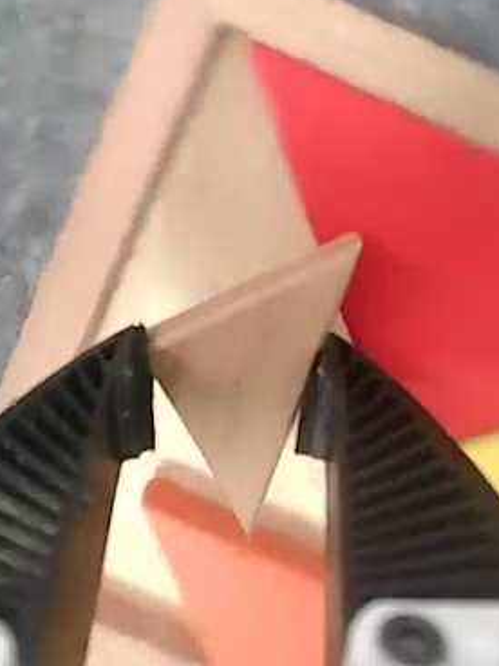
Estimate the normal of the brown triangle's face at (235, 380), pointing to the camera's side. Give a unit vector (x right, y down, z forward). [-0.06, 0.34, -0.94]
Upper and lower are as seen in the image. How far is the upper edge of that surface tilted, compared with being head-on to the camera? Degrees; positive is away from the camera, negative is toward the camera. -23
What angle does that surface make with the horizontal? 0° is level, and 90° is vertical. 2°
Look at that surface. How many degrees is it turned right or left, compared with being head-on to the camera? left by 5°
